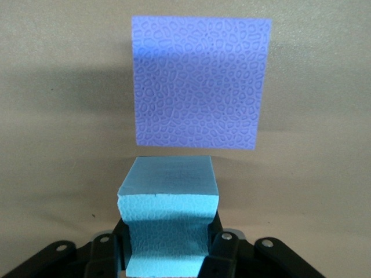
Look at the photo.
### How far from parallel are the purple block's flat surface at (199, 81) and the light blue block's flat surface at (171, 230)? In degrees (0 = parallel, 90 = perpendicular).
3 deg

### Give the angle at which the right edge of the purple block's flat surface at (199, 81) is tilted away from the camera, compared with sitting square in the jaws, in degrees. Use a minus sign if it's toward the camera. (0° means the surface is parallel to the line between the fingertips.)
-2

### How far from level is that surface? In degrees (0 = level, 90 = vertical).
1 deg

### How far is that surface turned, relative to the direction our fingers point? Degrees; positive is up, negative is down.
-11

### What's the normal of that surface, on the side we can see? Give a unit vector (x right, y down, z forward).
x=-0.03, y=0.29, z=-0.96

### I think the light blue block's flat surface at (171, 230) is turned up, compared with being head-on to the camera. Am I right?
no

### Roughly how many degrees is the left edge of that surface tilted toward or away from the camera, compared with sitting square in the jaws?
0 deg

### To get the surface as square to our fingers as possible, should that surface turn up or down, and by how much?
turn it up by 10 deg

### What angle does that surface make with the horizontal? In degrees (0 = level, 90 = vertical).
4 deg

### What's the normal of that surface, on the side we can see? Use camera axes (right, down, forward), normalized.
x=0.01, y=0.28, z=-0.96

